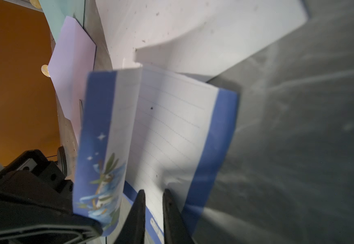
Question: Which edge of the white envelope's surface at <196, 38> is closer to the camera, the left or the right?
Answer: The right edge

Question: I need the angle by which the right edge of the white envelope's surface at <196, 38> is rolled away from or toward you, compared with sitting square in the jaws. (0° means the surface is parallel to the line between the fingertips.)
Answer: 47 degrees toward me

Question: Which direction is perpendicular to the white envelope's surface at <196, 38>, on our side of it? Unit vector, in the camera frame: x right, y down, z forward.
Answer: (-0.62, 0.13, -0.77)

